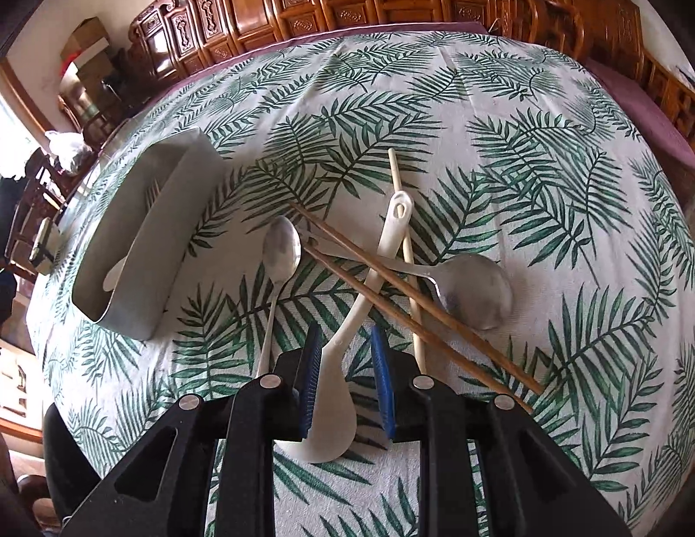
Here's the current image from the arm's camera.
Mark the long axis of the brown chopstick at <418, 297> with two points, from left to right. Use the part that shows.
<289, 203> and <541, 393>
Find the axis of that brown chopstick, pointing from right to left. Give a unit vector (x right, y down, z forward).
[-0.71, -0.56, 0.43]
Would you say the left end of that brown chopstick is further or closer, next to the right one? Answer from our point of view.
further
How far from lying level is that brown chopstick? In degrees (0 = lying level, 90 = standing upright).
0°
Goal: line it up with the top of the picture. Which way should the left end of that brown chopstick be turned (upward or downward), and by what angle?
turn it downward by 37°
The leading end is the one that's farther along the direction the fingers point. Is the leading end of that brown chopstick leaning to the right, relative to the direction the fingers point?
no
